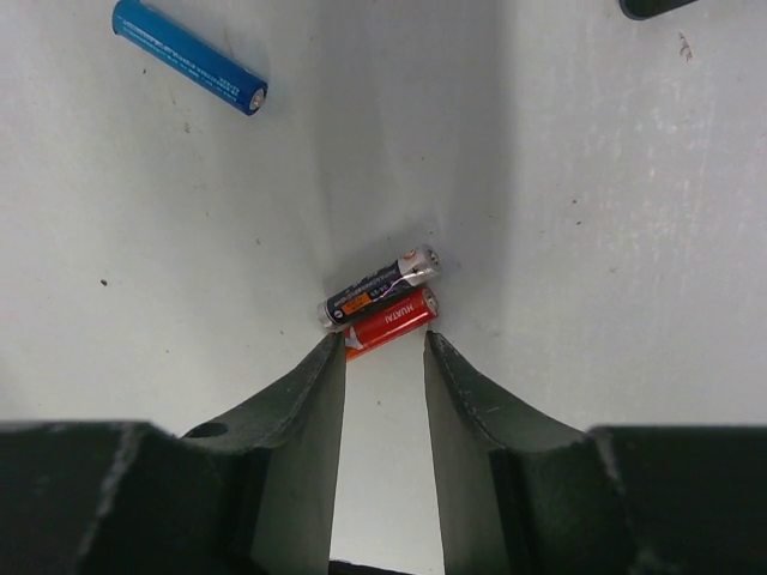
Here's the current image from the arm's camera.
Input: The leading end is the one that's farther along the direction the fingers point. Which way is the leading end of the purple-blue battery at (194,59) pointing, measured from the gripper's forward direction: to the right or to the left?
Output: left
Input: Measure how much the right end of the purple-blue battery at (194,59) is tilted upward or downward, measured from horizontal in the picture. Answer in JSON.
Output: {"direction": "down", "degrees": 31}
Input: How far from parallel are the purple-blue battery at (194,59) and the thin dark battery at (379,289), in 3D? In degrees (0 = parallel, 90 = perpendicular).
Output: 63 degrees
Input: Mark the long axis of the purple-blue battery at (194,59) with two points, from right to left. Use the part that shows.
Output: (263,101) and (113,9)
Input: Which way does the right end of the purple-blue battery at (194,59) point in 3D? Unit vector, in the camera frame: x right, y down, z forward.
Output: (0.85, 0.52, 0.00)
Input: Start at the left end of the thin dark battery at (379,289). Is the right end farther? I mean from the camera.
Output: no
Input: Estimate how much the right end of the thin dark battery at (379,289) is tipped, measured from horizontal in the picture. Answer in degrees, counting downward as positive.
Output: -29
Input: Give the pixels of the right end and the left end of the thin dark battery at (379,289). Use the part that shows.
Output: (437,256) and (321,321)
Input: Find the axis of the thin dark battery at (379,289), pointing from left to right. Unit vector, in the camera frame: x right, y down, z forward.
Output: (0.80, -0.45, -0.39)
